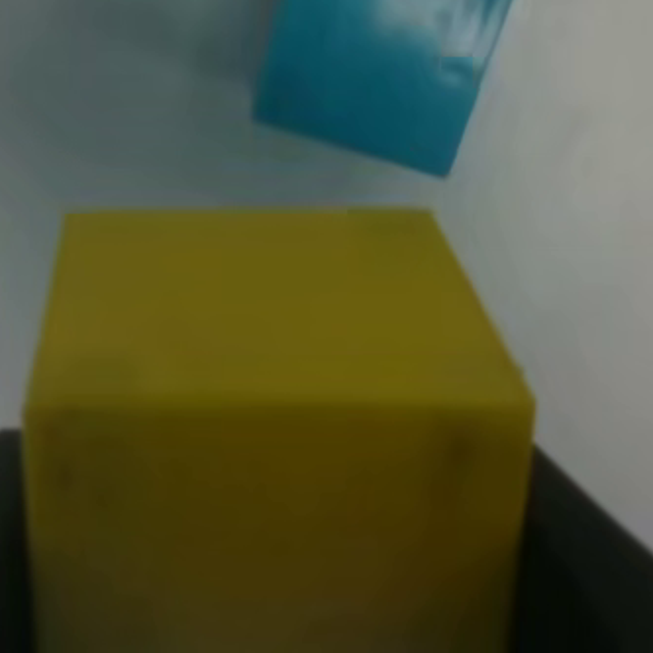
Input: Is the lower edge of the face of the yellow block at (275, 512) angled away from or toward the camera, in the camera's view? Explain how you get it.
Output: Normal (right, down, forward): x=0.13, y=0.38, z=-0.92
Result: Away from the camera.
